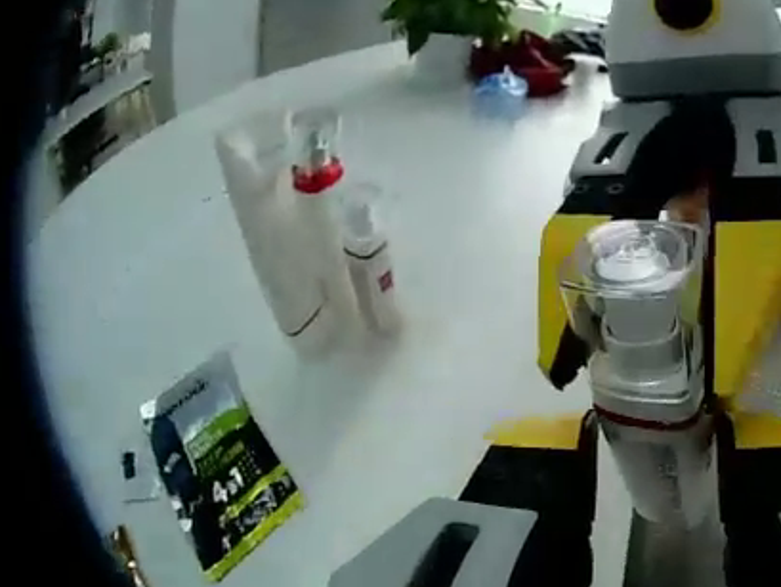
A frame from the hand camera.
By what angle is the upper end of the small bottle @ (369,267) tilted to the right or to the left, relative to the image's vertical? left by 12 degrees
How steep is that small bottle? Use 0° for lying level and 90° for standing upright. 85 degrees
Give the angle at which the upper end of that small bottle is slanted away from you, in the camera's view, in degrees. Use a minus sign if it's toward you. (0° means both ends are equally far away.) -34
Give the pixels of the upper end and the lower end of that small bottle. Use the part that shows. (357,197) and (386,335)
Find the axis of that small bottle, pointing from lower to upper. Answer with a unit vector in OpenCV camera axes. x=-0.17, y=-0.78, z=-0.61
